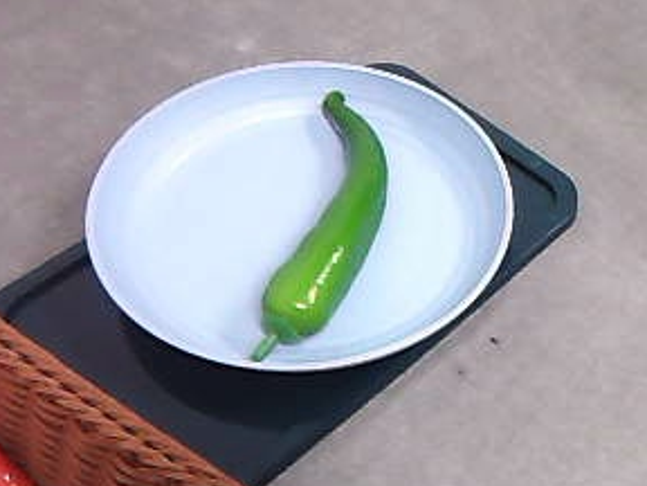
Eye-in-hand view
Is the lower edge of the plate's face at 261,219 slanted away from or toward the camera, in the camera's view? Toward
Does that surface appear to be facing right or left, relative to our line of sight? Left
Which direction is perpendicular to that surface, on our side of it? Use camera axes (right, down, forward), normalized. [-0.12, -0.63, -0.77]
